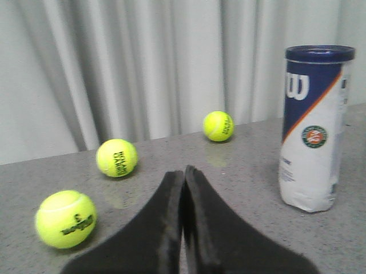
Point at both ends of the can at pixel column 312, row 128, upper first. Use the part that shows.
column 320, row 45 and column 305, row 211
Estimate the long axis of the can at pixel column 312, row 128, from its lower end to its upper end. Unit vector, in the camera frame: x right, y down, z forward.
[-0.08, -0.91, -0.40]
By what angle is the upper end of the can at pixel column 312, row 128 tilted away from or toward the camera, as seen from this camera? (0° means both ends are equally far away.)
24 deg toward
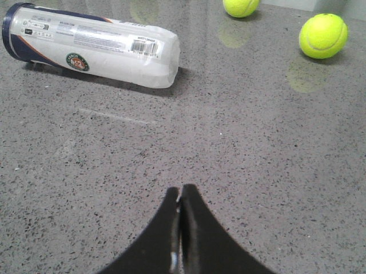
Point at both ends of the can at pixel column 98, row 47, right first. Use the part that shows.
column 178, row 63 and column 2, row 28
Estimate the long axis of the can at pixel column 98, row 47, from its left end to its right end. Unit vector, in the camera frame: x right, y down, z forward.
[0.97, 0.22, -0.12]
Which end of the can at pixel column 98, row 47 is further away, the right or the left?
left
